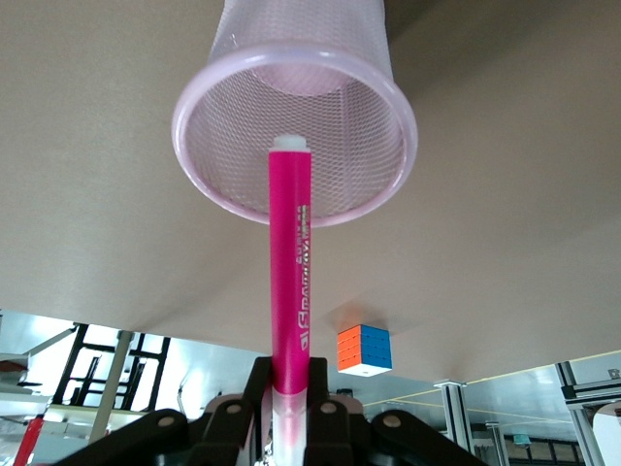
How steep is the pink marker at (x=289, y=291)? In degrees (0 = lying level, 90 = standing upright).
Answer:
42 degrees
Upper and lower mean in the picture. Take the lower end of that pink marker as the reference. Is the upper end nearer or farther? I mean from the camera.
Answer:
nearer
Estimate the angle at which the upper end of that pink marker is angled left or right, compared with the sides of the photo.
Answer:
0 degrees
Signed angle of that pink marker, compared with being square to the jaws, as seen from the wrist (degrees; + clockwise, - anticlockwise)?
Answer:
2
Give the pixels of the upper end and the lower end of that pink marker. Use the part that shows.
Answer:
(x=289, y=135) and (x=290, y=465)
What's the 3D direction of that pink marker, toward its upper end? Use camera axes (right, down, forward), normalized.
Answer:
[0.01, -0.96, -0.27]
